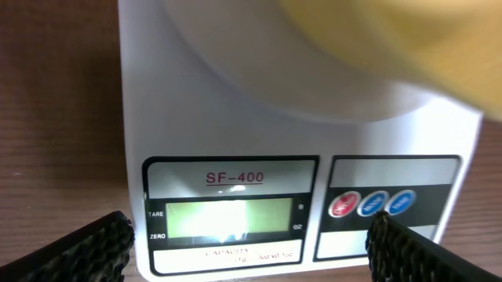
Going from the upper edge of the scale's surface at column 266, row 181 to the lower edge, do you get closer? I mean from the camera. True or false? False
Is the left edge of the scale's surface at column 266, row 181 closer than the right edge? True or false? True
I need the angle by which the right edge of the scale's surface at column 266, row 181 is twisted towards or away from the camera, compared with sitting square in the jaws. Away by 11 degrees
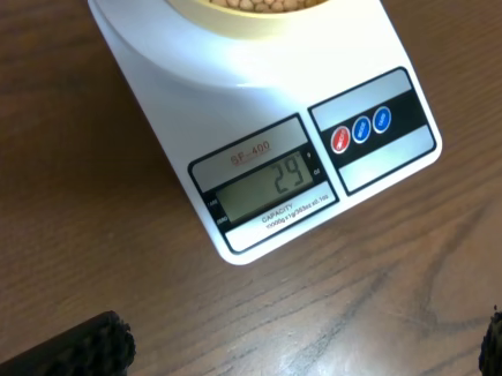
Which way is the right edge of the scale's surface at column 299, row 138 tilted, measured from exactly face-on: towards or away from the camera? Away
